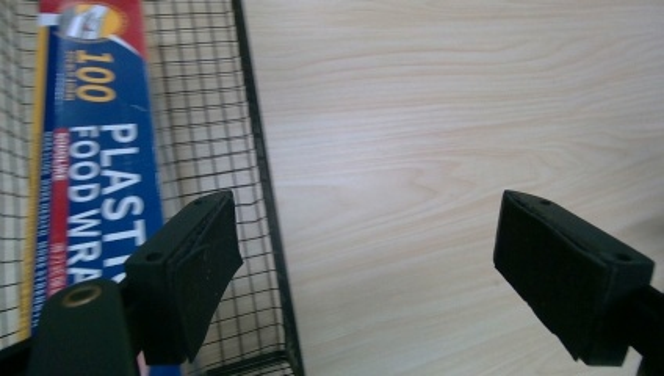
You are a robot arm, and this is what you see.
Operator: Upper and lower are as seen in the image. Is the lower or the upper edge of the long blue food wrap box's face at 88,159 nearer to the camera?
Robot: lower
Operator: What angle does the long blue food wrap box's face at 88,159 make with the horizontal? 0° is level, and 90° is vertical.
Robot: 15°
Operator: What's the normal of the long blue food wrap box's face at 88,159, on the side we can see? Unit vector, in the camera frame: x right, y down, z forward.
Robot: x=0.25, y=-0.43, z=-0.87
